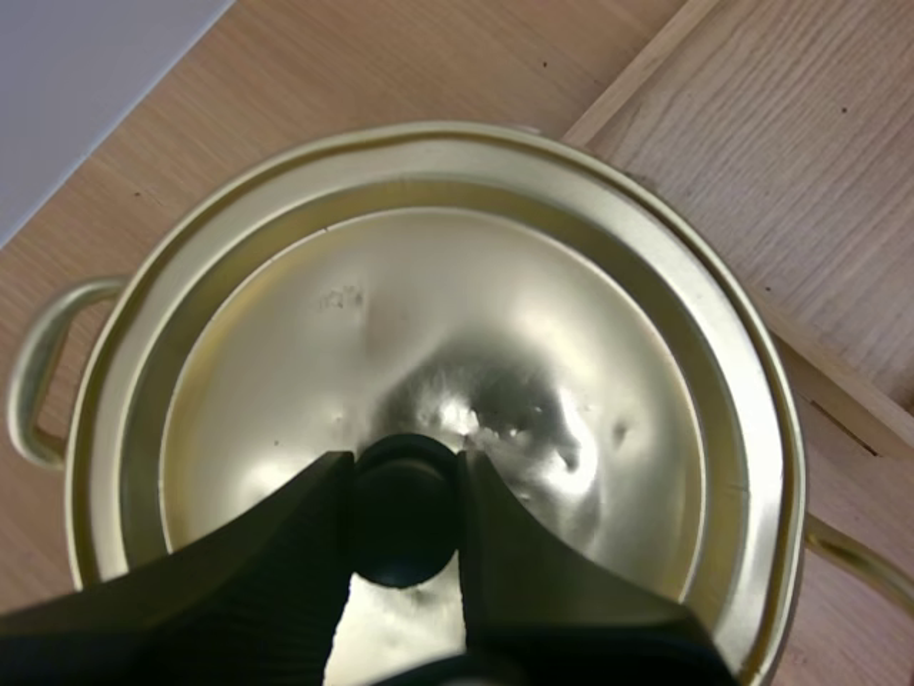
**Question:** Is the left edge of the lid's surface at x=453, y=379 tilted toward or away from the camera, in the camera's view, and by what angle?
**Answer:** away from the camera by 5°

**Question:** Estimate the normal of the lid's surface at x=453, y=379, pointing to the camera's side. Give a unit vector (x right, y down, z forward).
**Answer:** (-0.09, -0.02, -1.00)

